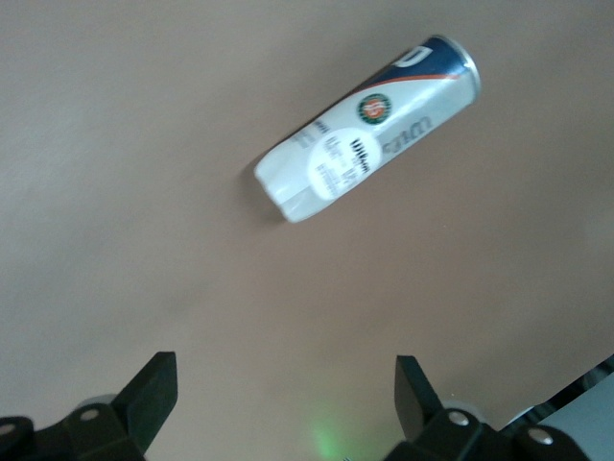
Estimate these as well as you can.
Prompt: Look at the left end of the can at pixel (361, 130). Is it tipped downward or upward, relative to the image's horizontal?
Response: Down.

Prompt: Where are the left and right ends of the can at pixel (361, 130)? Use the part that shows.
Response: (271, 199) and (466, 50)

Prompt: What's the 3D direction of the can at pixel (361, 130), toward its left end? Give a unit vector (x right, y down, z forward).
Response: (-0.80, 0.60, 0.03)

